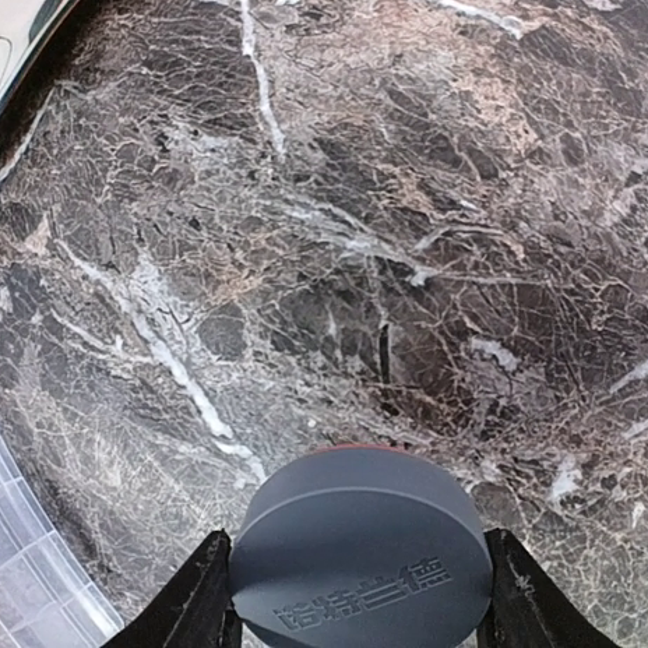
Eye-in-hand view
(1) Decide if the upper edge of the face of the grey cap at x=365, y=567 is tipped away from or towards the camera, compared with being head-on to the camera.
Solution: towards
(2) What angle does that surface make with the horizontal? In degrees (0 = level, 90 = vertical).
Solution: 9 deg
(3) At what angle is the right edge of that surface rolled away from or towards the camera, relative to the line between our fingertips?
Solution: 1 deg towards
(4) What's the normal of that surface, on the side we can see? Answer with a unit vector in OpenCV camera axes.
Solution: (-0.09, 0.16, -0.98)
